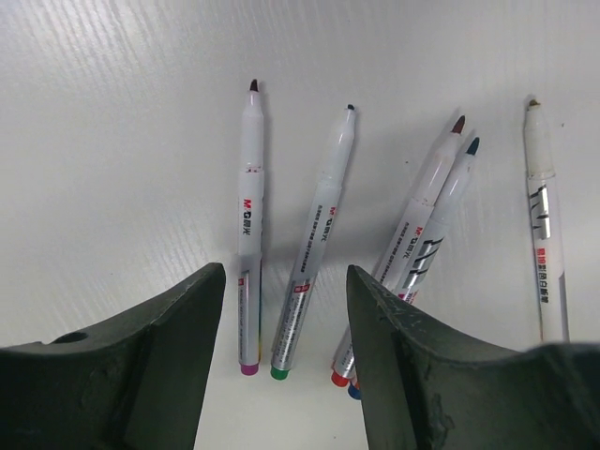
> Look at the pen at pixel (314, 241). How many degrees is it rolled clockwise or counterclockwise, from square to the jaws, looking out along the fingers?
17° clockwise
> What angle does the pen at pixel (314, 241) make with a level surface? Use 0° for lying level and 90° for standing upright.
3°
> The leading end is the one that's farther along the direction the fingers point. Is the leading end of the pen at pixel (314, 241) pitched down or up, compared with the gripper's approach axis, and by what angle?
59° up
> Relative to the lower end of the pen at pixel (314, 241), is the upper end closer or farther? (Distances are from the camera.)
closer
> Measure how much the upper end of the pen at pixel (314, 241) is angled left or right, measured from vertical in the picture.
16° right
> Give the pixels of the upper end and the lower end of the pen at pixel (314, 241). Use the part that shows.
(352, 105) and (274, 378)
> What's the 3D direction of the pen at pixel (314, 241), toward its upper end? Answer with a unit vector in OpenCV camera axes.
[0.25, -0.92, -0.30]
